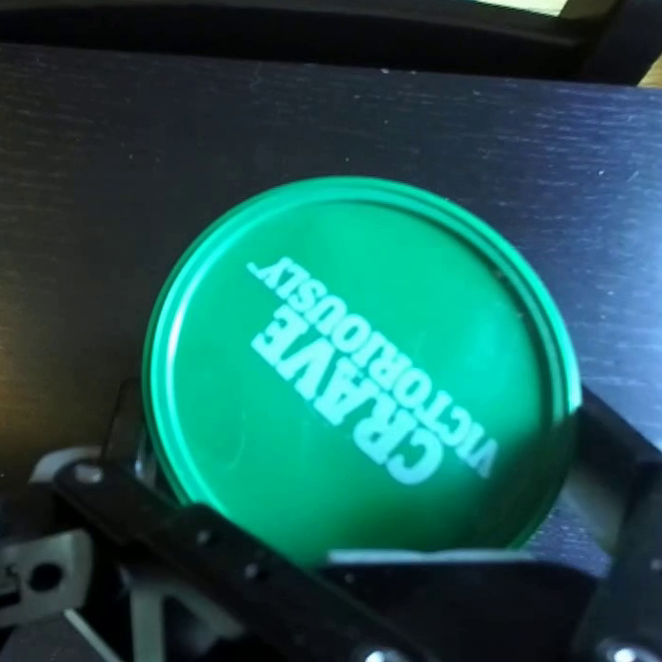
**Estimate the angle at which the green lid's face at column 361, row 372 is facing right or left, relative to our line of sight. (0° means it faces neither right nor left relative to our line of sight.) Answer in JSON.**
{"direction": "right", "degrees": 12}

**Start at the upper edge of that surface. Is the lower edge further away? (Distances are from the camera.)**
nope

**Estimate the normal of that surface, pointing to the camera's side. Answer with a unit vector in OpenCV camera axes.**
x=0.16, y=-0.27, z=-0.95

